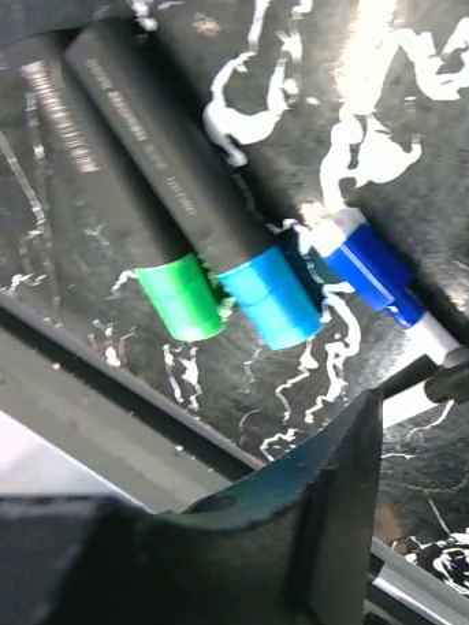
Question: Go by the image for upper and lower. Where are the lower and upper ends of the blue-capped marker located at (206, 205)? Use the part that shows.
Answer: (303, 341) and (81, 31)

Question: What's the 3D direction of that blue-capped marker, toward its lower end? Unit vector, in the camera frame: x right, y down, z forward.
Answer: [0.57, 0.81, 0.13]

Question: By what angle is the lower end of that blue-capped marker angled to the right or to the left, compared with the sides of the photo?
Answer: Right by 36 degrees.

